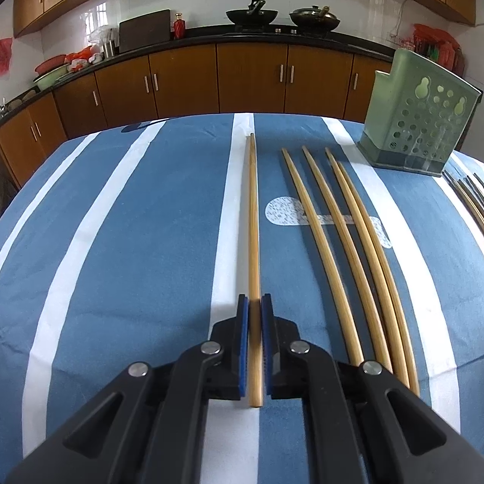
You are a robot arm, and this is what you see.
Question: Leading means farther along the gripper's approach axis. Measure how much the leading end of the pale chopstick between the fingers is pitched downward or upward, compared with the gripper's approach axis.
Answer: up by 35°

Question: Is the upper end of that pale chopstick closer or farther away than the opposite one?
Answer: farther away

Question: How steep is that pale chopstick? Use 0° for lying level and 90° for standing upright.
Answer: 2°

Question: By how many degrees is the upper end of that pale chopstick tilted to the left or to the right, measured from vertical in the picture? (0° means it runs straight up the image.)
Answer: left by 1°

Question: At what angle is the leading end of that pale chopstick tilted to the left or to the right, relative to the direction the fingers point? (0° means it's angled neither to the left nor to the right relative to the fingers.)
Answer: left by 1°

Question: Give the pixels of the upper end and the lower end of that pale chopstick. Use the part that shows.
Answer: (252, 133) and (256, 407)

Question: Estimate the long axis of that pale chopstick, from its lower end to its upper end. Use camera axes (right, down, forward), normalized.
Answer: (0.02, -0.76, 0.66)

